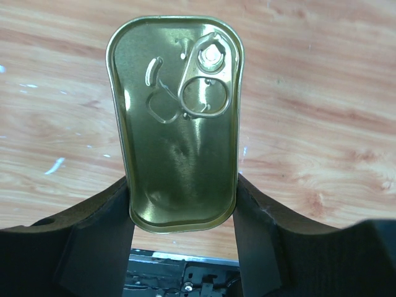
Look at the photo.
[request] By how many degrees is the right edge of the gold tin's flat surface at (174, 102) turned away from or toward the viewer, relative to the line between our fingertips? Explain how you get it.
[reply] Normal (right, down, forward): x=0.08, y=0.35, z=-0.93
Line between the fingertips: x=1.00, y=0.00, z=0.01
Result: away from the viewer by 4°
